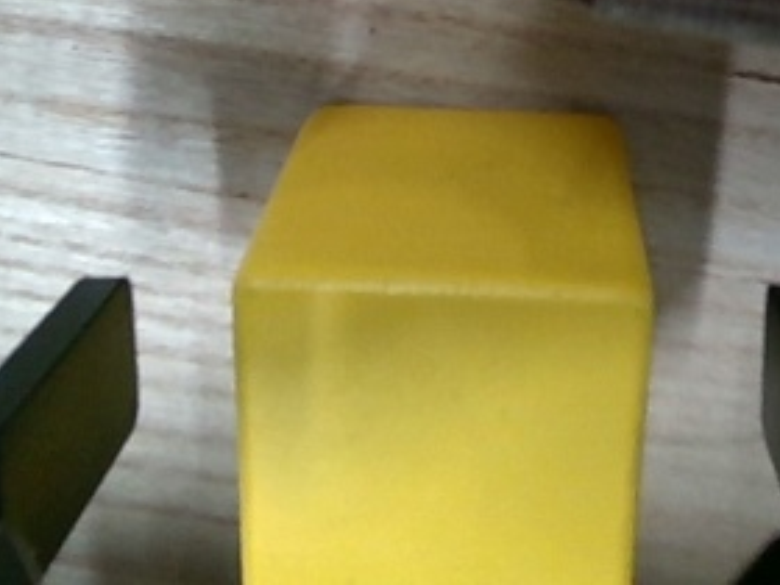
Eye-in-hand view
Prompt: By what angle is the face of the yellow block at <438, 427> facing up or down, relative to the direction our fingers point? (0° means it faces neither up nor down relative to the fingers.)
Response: 8° down

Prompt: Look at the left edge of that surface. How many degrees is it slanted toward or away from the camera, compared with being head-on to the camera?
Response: 5° away

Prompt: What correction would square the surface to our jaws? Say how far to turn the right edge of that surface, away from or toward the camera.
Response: 0°

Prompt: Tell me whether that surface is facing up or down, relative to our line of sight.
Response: Down

